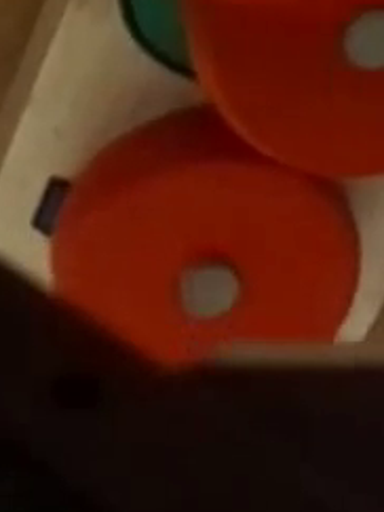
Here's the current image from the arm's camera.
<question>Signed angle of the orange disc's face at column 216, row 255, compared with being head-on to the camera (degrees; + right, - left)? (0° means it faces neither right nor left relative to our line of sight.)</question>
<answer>10</answer>
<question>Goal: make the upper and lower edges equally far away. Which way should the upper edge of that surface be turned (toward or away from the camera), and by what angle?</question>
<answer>turn it away from the camera by 36°</answer>
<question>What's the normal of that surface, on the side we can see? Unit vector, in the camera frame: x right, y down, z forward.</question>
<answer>x=0.13, y=0.59, z=-0.80</answer>
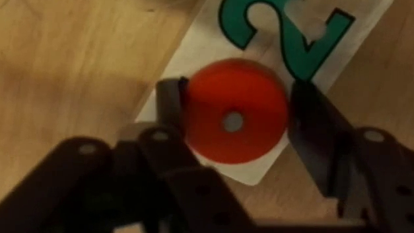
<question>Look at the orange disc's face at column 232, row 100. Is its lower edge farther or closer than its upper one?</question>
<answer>farther</answer>
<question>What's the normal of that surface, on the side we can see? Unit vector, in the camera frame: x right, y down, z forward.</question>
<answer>x=0.09, y=0.34, z=-0.94</answer>
